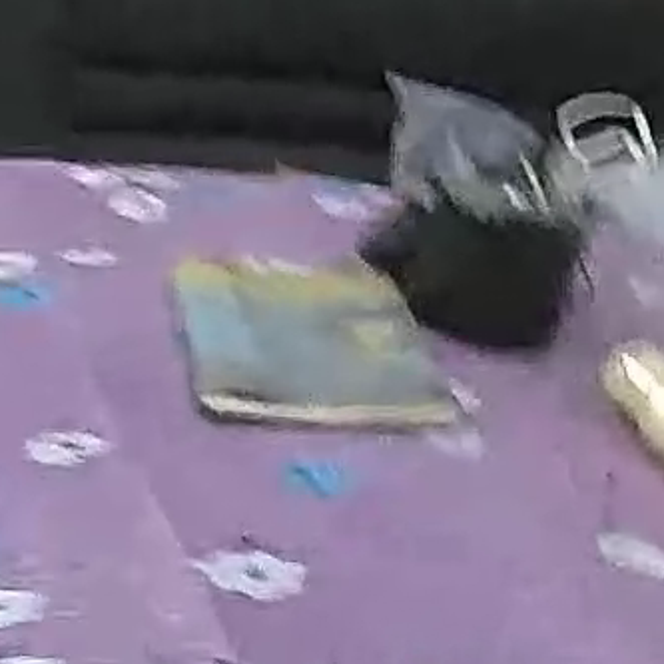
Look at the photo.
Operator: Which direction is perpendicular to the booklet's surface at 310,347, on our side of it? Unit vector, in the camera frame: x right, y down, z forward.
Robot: x=0.19, y=-0.88, z=-0.43
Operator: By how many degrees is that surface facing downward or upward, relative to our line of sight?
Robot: 63° upward.
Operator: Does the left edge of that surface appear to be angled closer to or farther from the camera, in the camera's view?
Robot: Closer to the camera.
